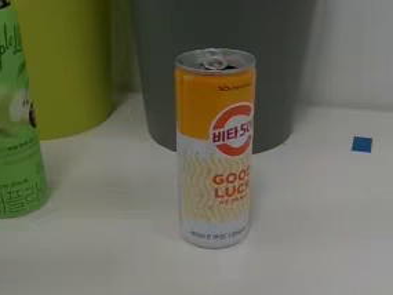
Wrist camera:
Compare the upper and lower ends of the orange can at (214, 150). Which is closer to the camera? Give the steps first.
Ends: upper (217, 48); lower (212, 247)
Axis, lower to upper (right, down, forward): [0.00, -0.91, -0.41]
Result: upper
